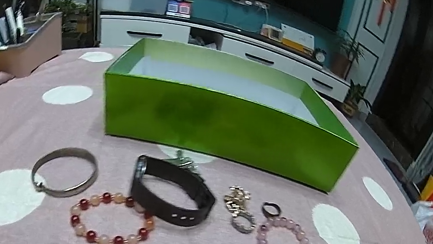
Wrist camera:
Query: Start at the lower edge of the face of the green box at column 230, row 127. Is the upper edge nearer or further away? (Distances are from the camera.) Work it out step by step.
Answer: Normal (right, down, forward): [0.01, 0.47, -0.88]
Result: Nearer
